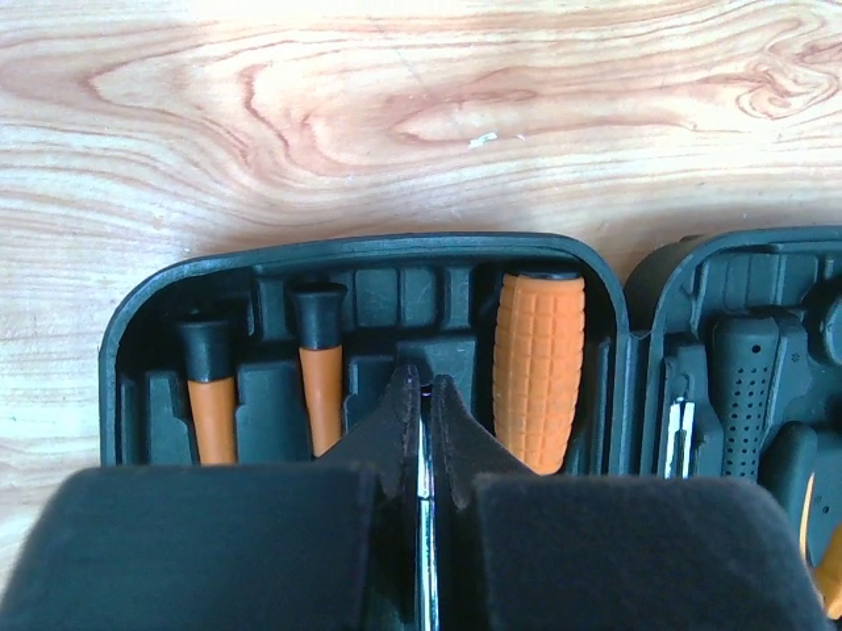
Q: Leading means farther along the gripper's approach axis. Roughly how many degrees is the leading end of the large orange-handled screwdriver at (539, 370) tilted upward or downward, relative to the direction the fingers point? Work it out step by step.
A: Ends: upper (546, 271); lower (530, 472)
Axis, lower to upper (right, down, forward): x=0.03, y=-0.98, z=-0.20
Fingers: x=0.03, y=-0.76, z=0.65
Result: 52 degrees up.
